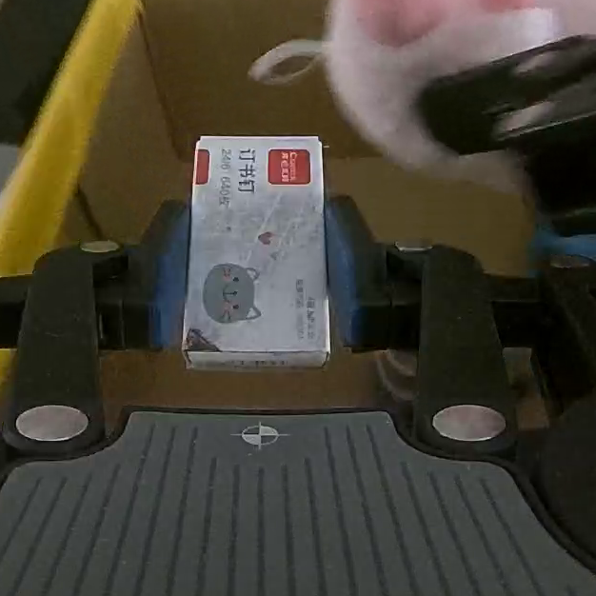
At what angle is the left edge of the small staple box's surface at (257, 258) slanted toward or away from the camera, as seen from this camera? away from the camera by 4 degrees
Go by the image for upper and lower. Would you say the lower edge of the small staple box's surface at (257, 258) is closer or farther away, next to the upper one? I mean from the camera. closer
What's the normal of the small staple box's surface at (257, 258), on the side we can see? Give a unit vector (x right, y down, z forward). (-0.01, -0.39, -0.92)
